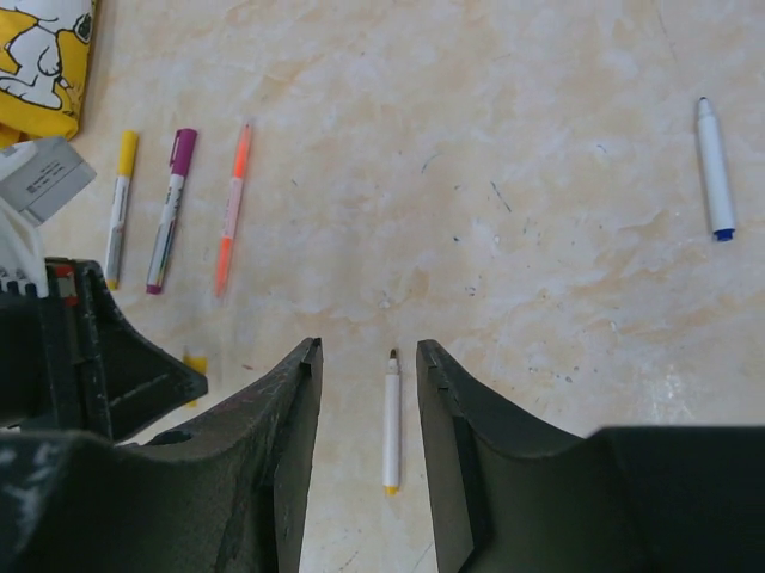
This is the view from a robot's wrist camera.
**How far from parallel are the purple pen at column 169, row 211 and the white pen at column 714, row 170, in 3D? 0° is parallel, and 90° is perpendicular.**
9°.

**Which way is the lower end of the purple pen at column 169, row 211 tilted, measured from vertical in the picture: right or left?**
Left.

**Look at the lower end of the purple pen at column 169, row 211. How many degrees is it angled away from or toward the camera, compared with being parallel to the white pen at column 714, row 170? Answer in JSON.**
{"direction": "away", "degrees": 8}

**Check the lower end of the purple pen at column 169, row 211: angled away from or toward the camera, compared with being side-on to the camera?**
Toward.

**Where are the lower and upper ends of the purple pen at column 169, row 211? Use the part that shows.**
column 152, row 294 and column 188, row 128

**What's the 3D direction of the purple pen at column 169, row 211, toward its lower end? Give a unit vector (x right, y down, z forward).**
[-0.15, 0.98, -0.13]

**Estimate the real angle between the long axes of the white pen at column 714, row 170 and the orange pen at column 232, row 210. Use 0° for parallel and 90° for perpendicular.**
8°.

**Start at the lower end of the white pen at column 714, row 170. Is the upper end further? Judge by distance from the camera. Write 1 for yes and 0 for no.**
1

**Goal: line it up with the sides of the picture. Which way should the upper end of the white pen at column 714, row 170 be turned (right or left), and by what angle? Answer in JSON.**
{"turn": "right", "degrees": 9}

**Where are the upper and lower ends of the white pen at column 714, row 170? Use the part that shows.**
column 703, row 97 and column 725, row 241

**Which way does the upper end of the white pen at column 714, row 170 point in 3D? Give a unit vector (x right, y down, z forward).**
[0.01, -0.98, 0.22]

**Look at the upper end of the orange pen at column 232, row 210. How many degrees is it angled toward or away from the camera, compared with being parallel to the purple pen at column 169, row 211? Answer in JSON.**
{"direction": "away", "degrees": 1}

